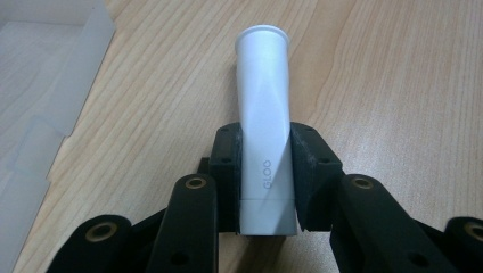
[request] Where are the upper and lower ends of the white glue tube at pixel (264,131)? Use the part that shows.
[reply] (259,25) and (268,235)
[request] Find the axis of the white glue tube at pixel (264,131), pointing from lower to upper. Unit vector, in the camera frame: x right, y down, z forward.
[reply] [-0.01, -0.95, 0.31]
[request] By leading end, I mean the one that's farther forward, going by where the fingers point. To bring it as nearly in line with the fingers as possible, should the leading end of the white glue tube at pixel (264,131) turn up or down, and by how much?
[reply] Turn it 55° down
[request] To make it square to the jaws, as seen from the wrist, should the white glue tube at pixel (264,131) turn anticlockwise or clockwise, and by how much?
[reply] Turn it 1° clockwise
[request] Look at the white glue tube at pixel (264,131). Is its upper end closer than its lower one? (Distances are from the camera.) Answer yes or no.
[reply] No
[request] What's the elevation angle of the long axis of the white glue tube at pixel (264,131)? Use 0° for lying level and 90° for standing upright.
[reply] 6°
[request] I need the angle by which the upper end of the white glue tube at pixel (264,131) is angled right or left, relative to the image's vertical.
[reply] 2° left
